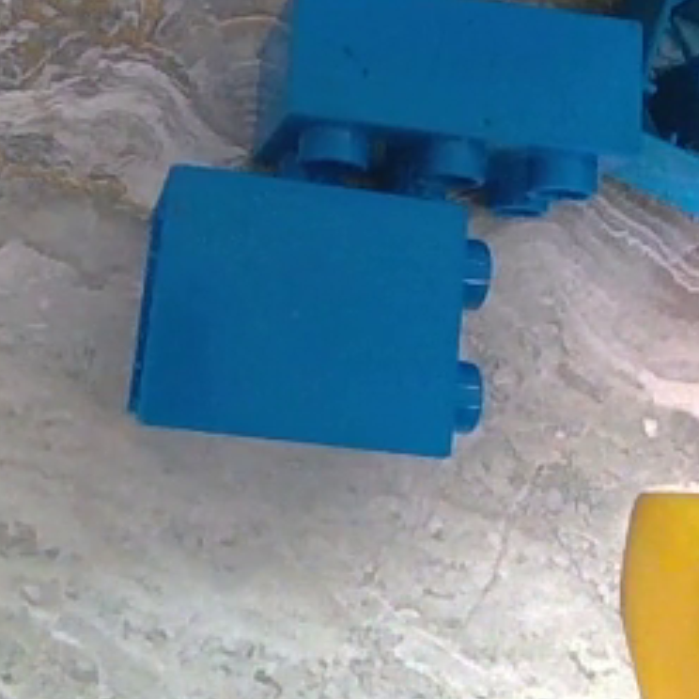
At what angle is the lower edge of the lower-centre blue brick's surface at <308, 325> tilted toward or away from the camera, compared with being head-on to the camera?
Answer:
Toward the camera by 3 degrees.
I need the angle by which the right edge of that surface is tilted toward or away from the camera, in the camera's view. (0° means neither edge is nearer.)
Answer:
Away from the camera by 11 degrees.
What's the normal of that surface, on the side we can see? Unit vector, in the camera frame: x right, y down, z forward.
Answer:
x=0.22, y=-0.04, z=-0.98
